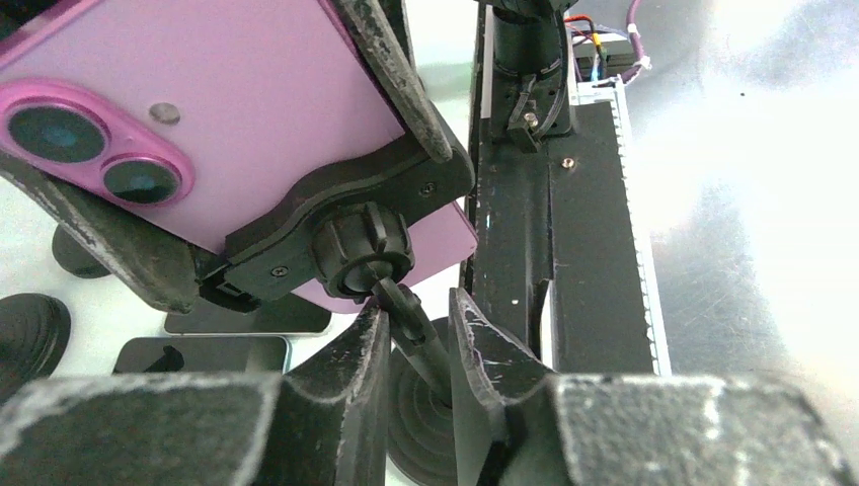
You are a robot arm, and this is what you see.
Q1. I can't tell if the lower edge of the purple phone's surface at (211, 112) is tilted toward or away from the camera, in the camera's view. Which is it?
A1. away

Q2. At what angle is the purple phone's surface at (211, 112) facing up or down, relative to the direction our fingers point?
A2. down by 7 deg

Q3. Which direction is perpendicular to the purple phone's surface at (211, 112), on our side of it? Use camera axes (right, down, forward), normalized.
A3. [0.37, 0.78, -0.50]

